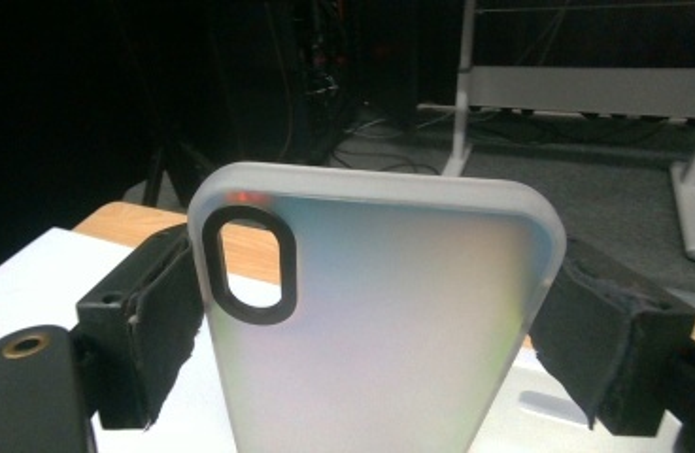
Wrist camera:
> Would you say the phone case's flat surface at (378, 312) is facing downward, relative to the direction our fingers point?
yes
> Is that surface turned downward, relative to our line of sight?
yes
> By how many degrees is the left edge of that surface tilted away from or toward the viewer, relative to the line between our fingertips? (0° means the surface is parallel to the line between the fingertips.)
away by 6 degrees
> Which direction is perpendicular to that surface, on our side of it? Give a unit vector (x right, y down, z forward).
[-0.04, 0.50, -0.87]
